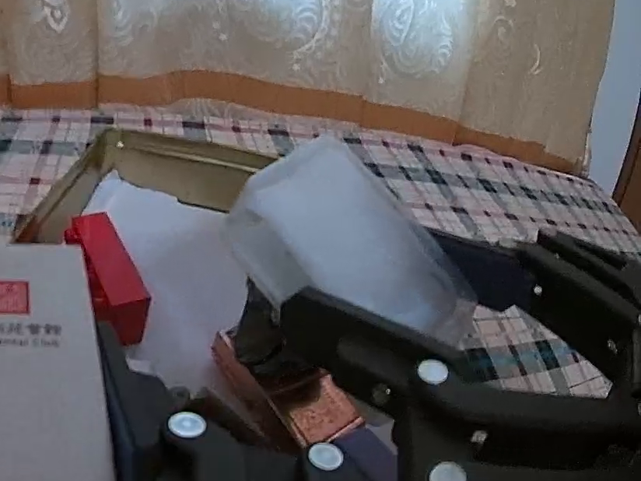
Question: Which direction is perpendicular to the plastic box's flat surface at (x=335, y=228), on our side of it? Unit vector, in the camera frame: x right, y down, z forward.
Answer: [0.49, -0.55, -0.68]

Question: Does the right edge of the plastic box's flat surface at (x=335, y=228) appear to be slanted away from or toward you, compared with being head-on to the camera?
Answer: away

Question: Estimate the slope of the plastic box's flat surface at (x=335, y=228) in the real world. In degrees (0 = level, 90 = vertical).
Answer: 19 degrees

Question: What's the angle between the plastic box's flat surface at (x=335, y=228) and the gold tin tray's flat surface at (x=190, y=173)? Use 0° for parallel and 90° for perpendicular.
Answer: 68 degrees

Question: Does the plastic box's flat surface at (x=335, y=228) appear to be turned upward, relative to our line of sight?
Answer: yes

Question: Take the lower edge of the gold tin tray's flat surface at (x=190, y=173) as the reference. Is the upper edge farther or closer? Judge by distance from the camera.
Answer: closer

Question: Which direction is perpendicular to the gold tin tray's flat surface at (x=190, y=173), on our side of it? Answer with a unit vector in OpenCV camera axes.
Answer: [0.09, 0.48, -0.87]

